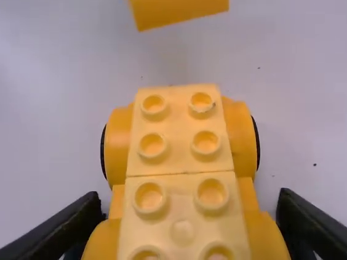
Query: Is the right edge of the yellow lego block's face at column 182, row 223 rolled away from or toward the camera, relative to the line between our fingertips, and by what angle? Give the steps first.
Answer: Normal (right, down, forward): [-0.09, -0.55, -0.83]
Line between the fingertips: [1.00, -0.01, -0.07]
Result: 1° toward
